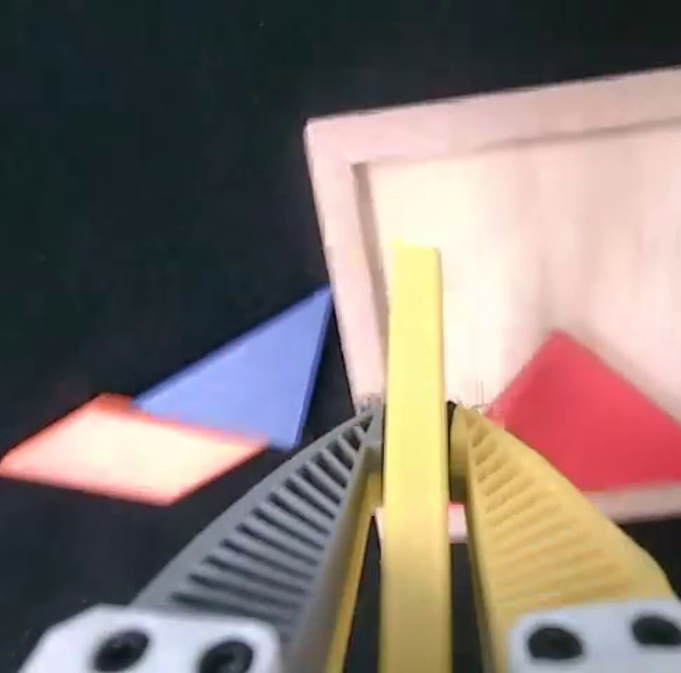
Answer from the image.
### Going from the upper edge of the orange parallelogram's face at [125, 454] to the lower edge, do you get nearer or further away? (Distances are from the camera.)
further away

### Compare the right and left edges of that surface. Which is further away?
the left edge

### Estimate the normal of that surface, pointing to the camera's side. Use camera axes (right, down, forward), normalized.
(-0.18, 0.52, -0.83)

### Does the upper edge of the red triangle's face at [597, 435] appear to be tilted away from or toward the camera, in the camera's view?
toward the camera

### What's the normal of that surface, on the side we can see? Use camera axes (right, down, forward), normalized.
(-0.21, 0.41, -0.89)

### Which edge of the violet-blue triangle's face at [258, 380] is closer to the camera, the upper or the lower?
the upper edge

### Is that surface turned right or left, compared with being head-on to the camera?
left

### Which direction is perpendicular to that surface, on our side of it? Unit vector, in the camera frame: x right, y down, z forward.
(-0.16, 0.28, -0.95)

